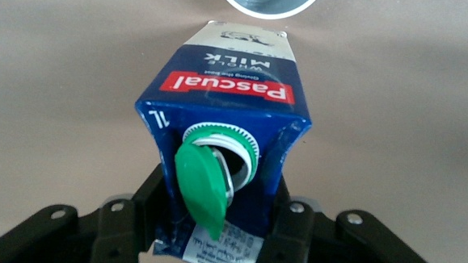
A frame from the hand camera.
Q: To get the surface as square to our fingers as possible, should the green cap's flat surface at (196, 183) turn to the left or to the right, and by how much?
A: Turn it 29 degrees right.
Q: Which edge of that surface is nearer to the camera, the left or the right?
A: Right.
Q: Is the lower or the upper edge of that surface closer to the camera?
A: Upper.
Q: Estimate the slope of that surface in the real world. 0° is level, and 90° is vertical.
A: 30 degrees.
